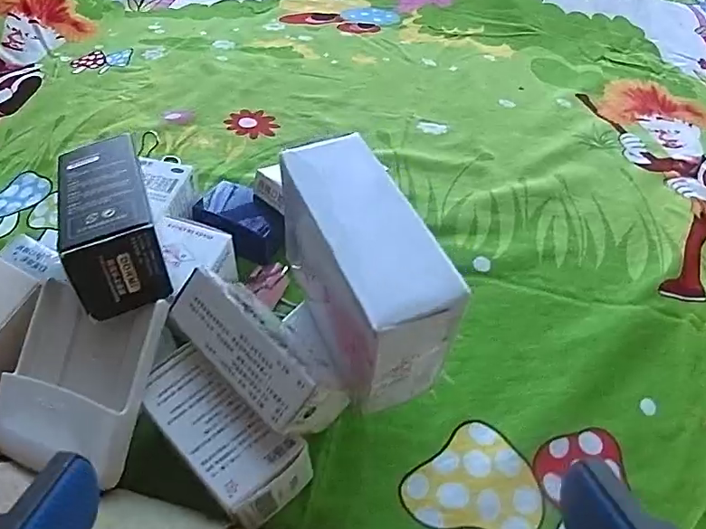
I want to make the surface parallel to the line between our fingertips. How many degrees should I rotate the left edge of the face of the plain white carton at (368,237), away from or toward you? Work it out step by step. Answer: Normal (right, down, forward): (0.01, -0.60, -0.80)
Line between the fingertips: (1.00, 0.00, 0.04)
Result: Turn it 2° toward me.
